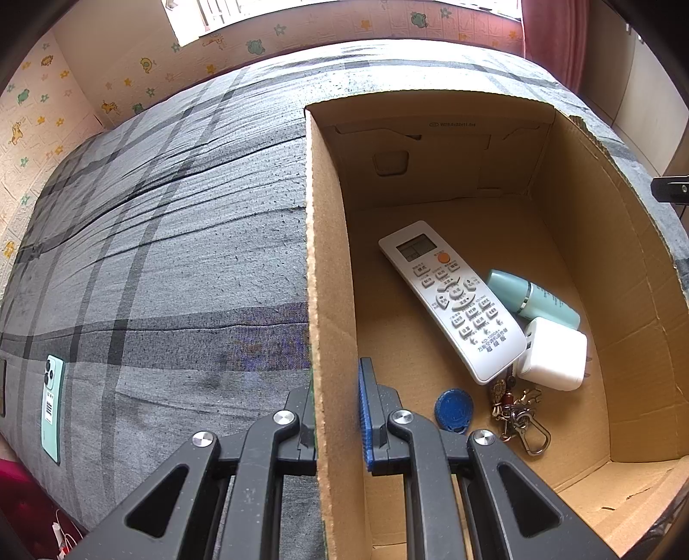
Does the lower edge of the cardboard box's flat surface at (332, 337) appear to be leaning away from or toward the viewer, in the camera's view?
toward the viewer
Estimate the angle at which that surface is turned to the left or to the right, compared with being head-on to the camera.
to the right by 68 degrees
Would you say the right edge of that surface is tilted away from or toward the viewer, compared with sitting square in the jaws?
away from the viewer
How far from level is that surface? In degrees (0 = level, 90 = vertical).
76 degrees
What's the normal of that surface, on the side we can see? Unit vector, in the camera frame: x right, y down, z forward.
x=0.92, y=-0.25, z=-0.29
